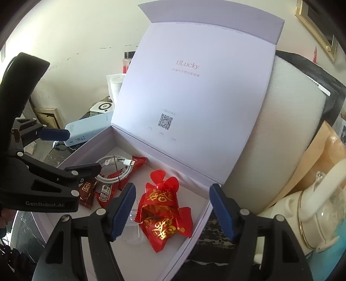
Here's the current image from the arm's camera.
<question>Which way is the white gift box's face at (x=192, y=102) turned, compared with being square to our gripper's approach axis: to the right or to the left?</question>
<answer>to the left</answer>
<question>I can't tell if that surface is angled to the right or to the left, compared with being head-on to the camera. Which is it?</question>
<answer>to the left</answer>
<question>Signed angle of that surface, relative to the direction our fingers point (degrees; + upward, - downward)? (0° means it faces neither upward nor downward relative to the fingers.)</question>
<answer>5</answer>
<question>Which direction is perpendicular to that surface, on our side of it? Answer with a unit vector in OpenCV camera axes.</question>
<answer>(-0.41, 0.10, -0.91)</answer>
